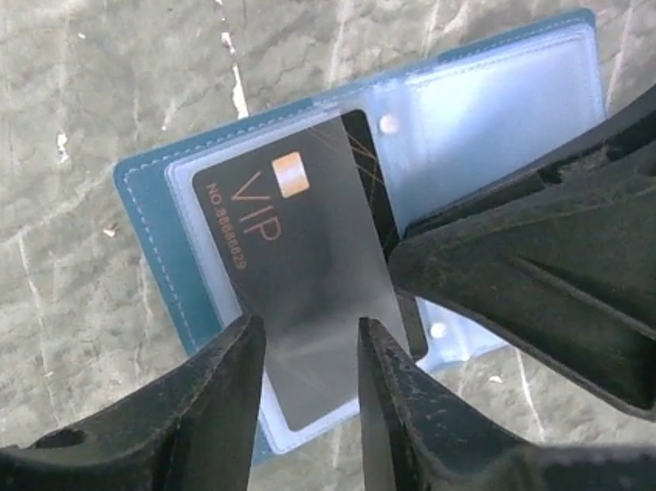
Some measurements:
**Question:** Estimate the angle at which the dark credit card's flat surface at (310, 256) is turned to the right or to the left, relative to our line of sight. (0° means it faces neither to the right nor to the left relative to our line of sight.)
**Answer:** 20 degrees right

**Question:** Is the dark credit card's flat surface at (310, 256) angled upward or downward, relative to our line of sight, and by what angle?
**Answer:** 15 degrees down

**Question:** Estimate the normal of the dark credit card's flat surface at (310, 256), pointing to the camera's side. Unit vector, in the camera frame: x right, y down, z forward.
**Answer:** (0.36, 0.22, -0.90)

